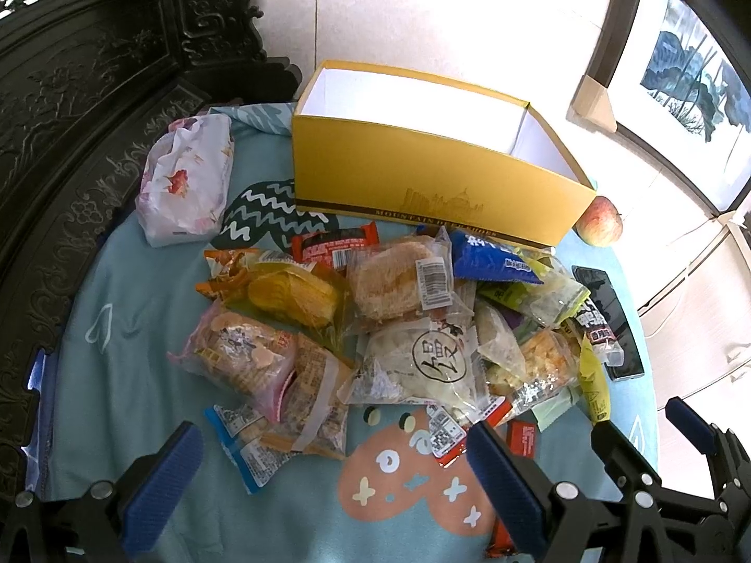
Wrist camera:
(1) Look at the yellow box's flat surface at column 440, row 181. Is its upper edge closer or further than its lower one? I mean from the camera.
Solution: closer
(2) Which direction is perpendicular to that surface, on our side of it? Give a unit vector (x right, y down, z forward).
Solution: (-0.05, 0.82, -0.57)
